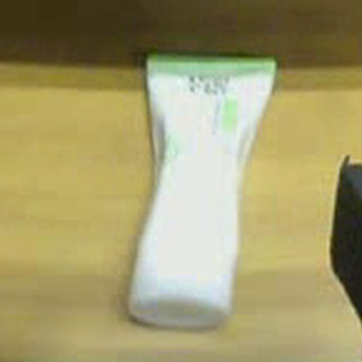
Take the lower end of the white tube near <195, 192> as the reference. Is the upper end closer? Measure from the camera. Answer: No.
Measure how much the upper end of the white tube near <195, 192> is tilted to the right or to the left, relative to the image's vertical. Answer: To the right by 8 degrees.
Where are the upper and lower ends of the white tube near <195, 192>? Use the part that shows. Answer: <214, 54> and <174, 328>
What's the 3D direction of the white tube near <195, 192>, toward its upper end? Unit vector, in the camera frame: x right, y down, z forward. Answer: x=0.11, y=-0.84, z=0.53
